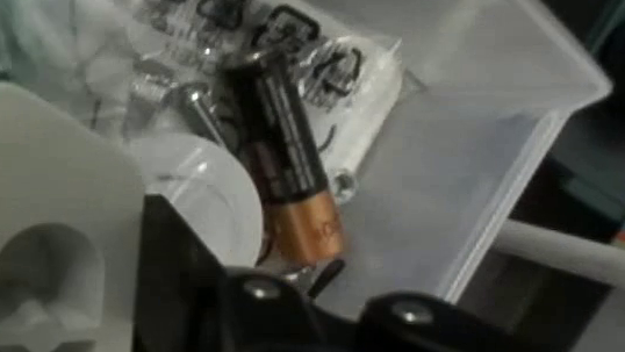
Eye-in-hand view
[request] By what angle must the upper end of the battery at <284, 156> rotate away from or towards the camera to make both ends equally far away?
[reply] turn it 16° away from the camera
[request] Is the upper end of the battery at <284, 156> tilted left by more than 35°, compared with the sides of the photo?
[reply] nope
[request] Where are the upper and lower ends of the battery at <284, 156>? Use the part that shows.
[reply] <251, 52> and <318, 263>
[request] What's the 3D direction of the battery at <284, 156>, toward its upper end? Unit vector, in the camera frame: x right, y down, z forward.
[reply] x=-0.26, y=-0.92, z=-0.30
